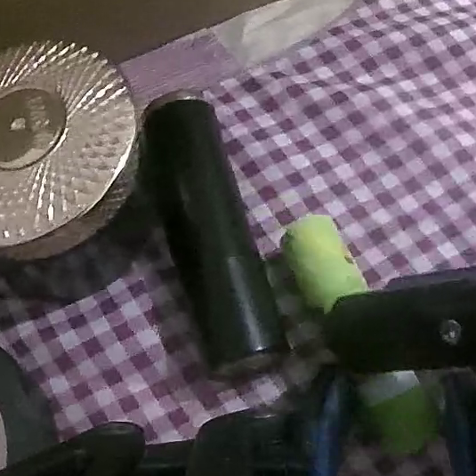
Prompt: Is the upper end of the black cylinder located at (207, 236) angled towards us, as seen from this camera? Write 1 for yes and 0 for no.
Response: 0

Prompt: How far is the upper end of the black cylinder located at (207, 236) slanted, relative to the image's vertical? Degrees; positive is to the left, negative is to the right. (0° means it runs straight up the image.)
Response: 18

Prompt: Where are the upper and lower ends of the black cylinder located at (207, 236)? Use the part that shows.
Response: (166, 101) and (254, 370)

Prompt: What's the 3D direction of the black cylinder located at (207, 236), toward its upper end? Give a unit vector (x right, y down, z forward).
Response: [-0.31, -0.88, 0.37]

